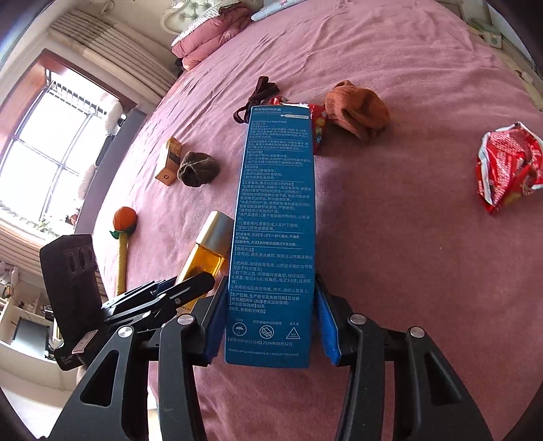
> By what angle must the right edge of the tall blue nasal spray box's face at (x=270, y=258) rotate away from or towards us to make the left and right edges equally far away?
turn it 4° away from us
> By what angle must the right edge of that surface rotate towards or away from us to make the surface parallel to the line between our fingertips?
turn it 4° away from us
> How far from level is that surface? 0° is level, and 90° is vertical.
31°
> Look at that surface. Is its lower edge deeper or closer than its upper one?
closer
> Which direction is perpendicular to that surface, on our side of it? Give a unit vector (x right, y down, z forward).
x=-0.07, y=-0.32, z=-0.94
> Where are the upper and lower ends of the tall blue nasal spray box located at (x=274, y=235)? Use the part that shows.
(x=280, y=103) and (x=268, y=367)
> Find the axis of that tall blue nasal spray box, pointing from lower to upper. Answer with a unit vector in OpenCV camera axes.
x=0.05, y=-0.95, z=0.32
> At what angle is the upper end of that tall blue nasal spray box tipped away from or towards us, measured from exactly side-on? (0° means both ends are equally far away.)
22° away
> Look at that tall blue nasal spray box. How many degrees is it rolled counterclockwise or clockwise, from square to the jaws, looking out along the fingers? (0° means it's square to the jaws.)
3° CW
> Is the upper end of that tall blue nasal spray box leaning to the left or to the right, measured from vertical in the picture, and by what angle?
3° right
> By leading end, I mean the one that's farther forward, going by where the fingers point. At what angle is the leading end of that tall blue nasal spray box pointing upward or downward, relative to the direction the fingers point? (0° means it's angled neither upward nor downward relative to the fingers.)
59° up
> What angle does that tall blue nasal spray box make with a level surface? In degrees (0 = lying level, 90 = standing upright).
5°
